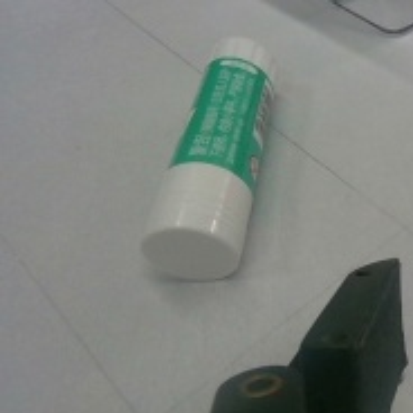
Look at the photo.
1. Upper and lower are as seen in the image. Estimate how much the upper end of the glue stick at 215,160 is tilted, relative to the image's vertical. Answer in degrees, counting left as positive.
-16
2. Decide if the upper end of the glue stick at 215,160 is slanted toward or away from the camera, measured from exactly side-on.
away
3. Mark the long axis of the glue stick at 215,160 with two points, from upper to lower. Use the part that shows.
250,41 and 181,277
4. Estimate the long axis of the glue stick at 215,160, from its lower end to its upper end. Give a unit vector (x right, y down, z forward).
x=0.21, y=-0.77, z=0.61
